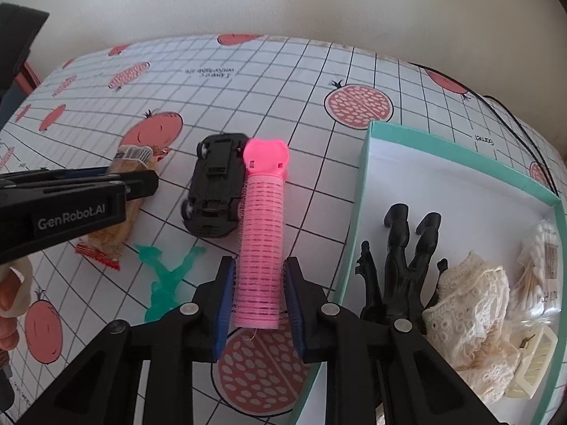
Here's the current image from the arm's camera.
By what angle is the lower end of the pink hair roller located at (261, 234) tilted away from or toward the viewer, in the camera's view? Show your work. Ends: lower (254, 328); upper (268, 139)
Axis, upper to lower (right, down, forward): x=-0.04, y=0.94, z=-0.34
Result: 17 deg toward.
